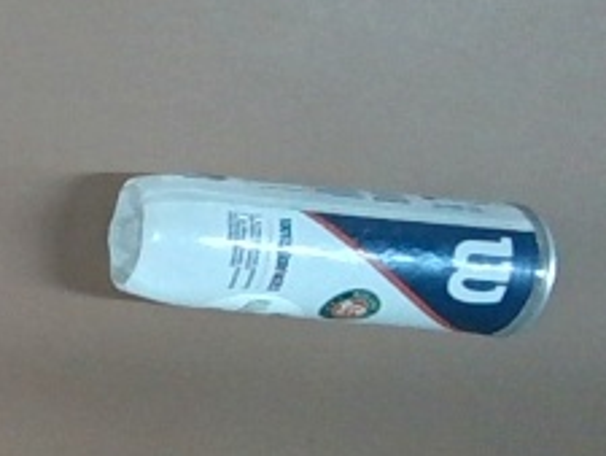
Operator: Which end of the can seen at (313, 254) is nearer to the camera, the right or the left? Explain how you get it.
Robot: Ends: right (553, 284); left (110, 228)
Axis, left to right (right, down, forward): (0.89, 0.14, 0.42)
Result: left
